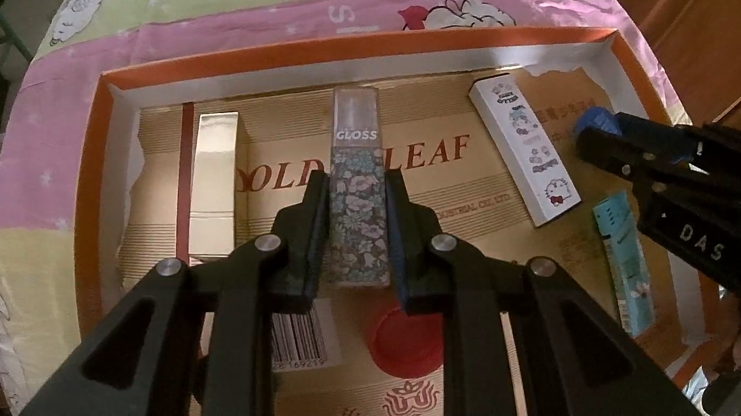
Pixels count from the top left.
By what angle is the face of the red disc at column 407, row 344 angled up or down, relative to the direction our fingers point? 40° up
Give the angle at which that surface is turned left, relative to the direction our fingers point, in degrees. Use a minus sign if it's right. -7
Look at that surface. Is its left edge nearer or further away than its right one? Nearer
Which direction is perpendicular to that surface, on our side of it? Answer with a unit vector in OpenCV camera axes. (0.14, -0.09, -0.99)
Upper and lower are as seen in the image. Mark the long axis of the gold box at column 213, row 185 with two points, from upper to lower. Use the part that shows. column 220, row 109 and column 212, row 261
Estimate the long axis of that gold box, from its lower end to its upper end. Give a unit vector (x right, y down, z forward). (-0.16, -0.95, 0.28)
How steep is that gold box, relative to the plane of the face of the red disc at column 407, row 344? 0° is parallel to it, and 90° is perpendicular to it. 13°
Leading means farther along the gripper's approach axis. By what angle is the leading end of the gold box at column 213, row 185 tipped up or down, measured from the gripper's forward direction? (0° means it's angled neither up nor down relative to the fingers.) 38° up
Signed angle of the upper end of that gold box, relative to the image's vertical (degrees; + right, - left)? 3
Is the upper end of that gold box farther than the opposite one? Yes
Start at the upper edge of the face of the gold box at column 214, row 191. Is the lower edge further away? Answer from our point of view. No
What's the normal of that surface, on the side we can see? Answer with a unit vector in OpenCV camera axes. (0.10, -0.30, -0.95)
